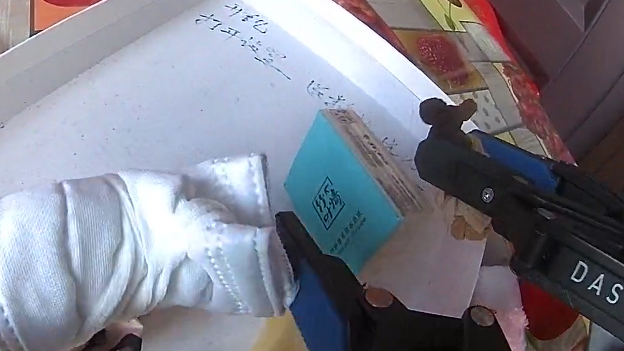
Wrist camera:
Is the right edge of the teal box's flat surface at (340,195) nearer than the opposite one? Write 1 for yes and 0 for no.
1

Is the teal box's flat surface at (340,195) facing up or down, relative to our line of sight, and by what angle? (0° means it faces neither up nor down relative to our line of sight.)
3 degrees down

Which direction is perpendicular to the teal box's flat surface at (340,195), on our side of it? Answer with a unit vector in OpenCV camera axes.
x=-0.78, y=0.00, z=-0.63

